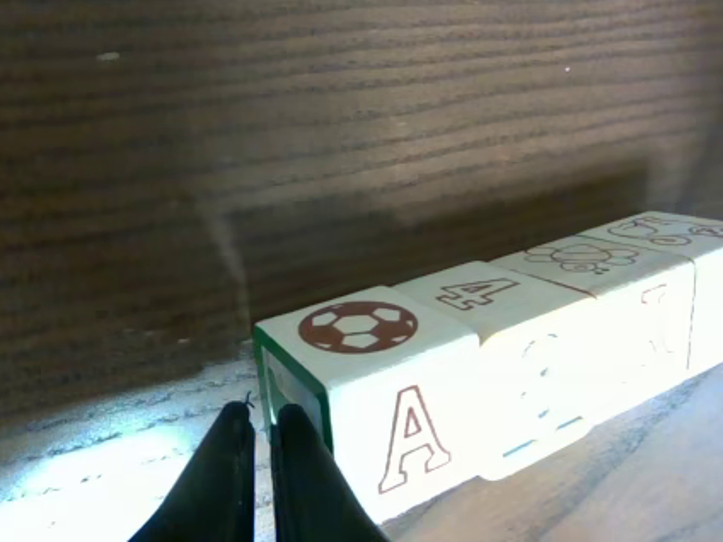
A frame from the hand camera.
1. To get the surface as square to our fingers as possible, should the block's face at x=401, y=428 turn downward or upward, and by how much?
turn it downward by 15 degrees
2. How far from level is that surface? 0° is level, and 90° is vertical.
2 degrees
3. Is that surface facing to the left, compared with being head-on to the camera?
no
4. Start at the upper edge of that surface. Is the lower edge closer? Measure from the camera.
no
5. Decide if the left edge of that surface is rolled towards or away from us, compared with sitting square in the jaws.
towards us
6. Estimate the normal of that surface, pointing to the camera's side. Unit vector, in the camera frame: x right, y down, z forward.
[0.53, 0.23, -0.81]
